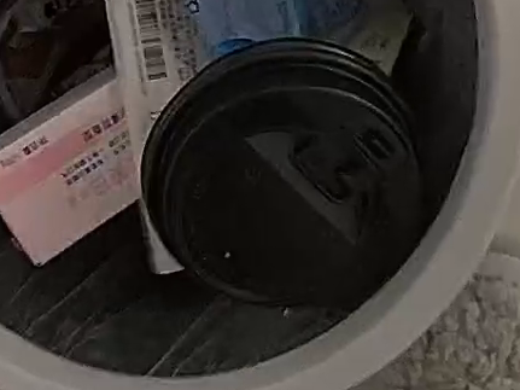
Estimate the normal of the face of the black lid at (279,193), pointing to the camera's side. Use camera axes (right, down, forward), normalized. [0.01, 0.42, -0.91]
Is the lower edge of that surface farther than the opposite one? Yes.
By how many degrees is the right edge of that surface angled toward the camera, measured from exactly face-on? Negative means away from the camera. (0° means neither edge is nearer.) -2
